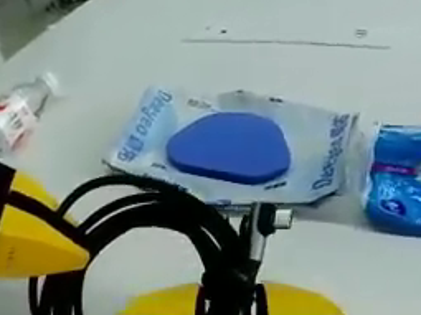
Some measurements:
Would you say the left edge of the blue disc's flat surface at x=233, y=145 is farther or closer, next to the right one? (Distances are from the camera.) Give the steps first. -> Normal (right, down, forward): [-0.22, -0.66, -0.72]
Result: Farther
